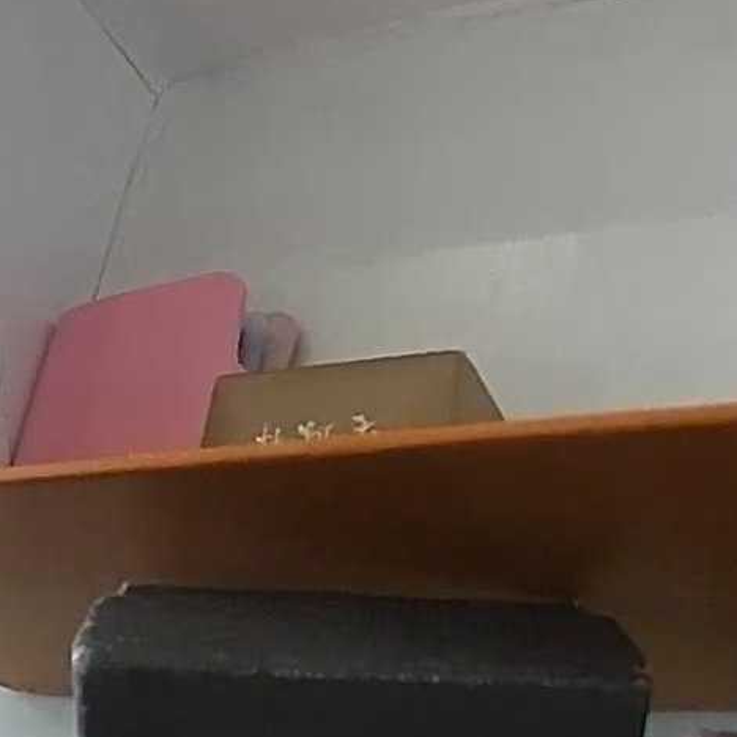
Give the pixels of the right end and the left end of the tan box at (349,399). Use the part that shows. (498,383) and (200,416)
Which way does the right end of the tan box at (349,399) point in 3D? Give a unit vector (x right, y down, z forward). x=0.91, y=-0.11, z=-0.40
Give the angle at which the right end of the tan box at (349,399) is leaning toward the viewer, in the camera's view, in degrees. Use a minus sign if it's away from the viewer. 25
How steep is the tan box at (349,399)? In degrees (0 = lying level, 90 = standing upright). 1°
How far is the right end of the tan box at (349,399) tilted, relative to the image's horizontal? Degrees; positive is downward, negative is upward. -6
